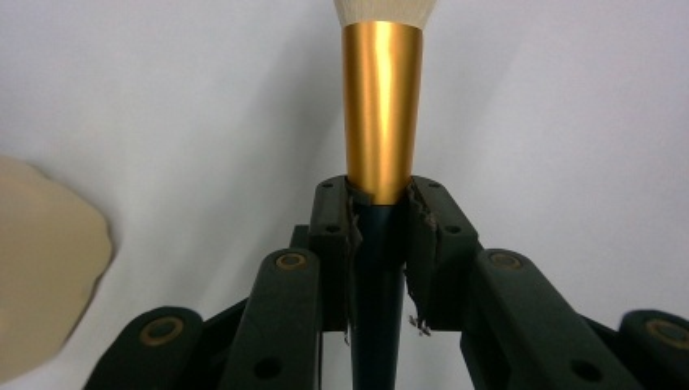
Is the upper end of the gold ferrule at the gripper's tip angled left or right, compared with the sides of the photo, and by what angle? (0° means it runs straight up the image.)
Right by 2 degrees.
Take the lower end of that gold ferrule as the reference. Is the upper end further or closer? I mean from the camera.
Closer.
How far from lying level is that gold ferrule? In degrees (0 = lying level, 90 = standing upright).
26 degrees.
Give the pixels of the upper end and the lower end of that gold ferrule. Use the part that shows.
(384, 21) and (379, 204)
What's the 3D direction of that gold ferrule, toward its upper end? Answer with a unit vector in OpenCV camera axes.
x=-0.01, y=-0.92, z=-0.38
